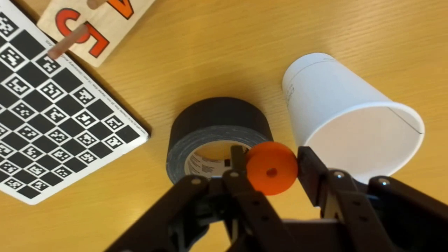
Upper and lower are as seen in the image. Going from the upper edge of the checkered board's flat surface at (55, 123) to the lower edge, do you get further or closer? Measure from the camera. further
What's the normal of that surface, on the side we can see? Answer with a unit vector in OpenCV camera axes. x=0.12, y=0.60, z=-0.79
